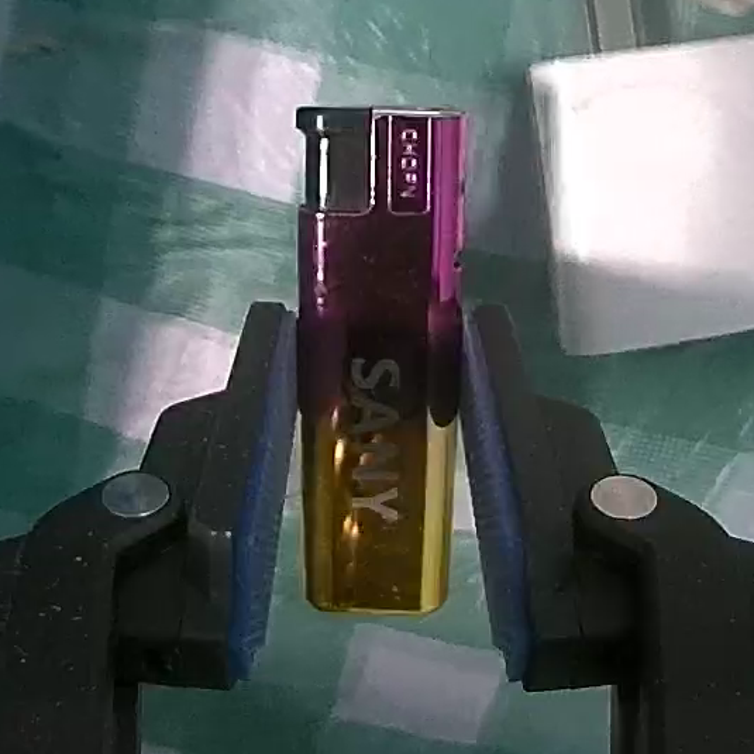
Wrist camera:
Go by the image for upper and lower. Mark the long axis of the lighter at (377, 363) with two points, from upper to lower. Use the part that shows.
(387, 107) and (365, 617)
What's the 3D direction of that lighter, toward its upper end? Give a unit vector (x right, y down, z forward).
x=0.04, y=-0.96, z=-0.28
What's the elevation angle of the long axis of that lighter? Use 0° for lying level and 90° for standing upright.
1 degree.
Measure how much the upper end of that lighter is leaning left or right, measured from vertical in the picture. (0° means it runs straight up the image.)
Right by 2 degrees.
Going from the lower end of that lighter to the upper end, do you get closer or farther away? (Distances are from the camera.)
Closer.
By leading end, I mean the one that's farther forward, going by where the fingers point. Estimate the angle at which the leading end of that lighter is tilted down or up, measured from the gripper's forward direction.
Up by 74 degrees.
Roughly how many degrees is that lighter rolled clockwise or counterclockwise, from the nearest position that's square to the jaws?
Clockwise by 2 degrees.
